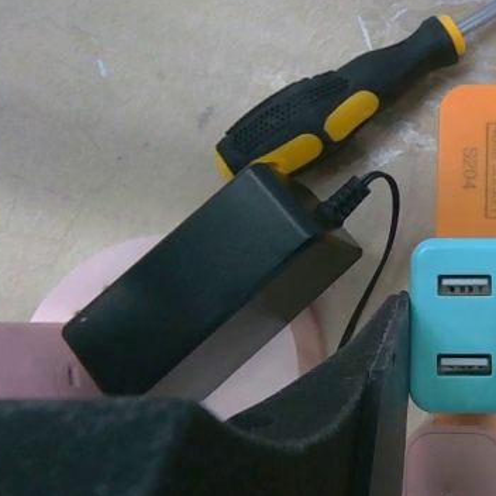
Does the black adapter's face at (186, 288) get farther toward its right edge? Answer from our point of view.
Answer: no
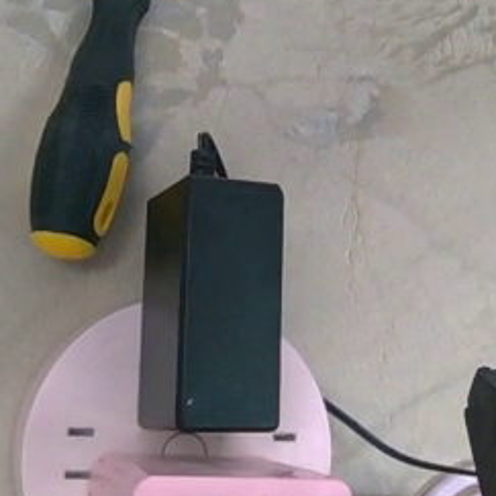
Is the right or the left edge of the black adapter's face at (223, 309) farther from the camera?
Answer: right
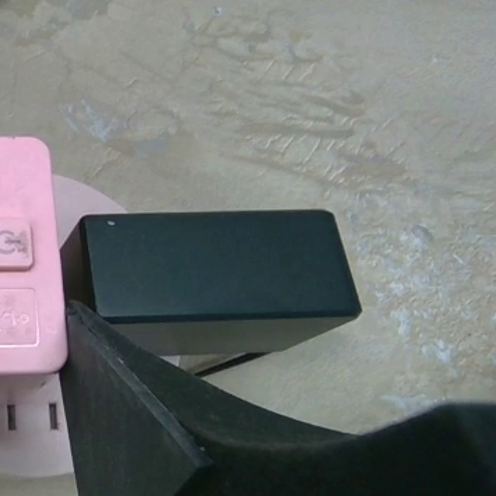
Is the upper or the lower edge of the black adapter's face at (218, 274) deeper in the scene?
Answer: upper
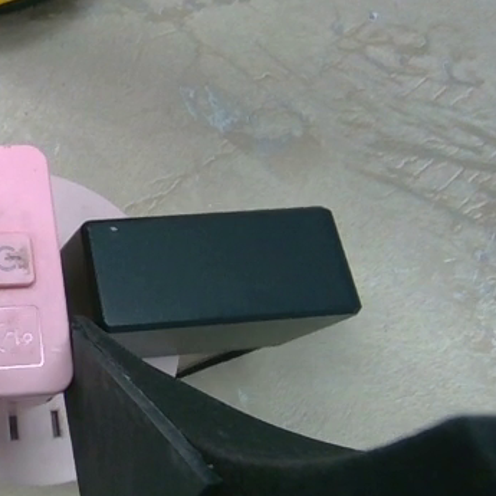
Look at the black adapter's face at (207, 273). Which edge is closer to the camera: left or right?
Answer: left
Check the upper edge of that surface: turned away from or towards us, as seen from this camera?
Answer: away
